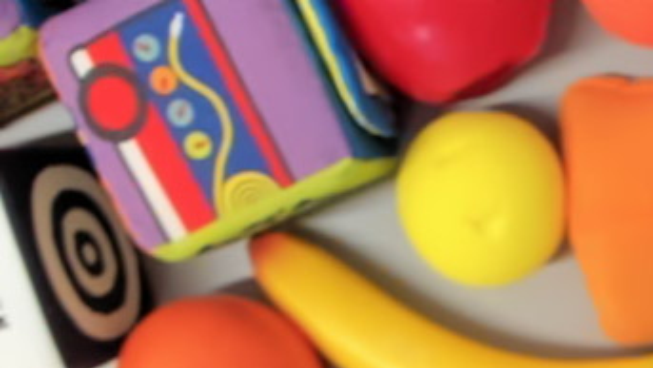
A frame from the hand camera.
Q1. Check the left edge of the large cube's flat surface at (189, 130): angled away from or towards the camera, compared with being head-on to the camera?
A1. Away from the camera.

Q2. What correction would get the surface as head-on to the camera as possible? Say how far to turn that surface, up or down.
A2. Turn it up by 2°.

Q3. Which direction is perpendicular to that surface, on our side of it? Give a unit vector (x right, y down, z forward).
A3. x=-0.25, y=0.06, z=-0.97

